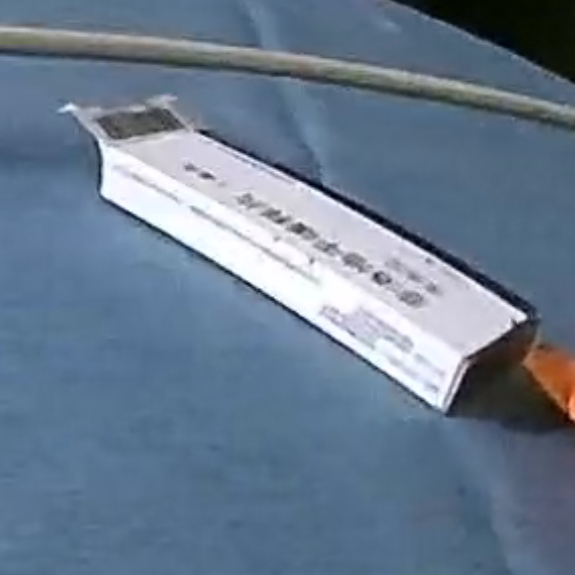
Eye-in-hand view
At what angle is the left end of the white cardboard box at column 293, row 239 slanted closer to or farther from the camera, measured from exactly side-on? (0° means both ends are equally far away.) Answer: 25° farther from the camera
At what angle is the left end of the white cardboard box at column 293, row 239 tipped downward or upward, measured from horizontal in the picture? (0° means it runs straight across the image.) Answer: 31° upward
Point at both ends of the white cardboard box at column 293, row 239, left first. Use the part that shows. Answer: column 67, row 117 and column 509, row 379
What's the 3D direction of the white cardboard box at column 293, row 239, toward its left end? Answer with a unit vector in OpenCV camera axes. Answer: (-0.79, -0.47, 0.39)
